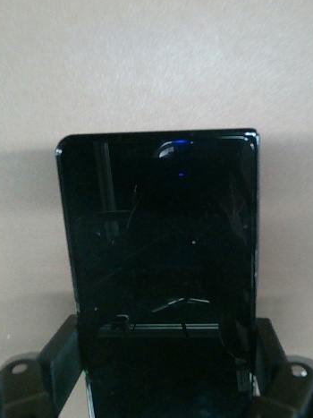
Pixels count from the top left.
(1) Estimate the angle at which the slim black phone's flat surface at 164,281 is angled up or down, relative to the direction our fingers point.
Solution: Down by 6°
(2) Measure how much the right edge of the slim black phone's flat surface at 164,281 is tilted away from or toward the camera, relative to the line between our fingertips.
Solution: 0°
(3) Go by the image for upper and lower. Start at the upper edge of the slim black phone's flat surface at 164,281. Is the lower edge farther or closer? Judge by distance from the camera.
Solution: Farther
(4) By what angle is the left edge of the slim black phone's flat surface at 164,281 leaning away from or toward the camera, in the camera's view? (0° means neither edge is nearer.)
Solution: Away from the camera by 5°
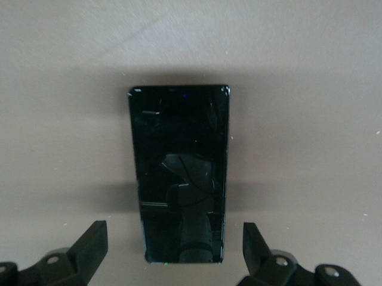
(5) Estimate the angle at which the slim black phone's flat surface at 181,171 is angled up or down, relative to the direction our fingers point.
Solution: Down by 12°
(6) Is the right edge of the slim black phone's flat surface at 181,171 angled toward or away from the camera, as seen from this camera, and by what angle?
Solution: Toward the camera by 3°
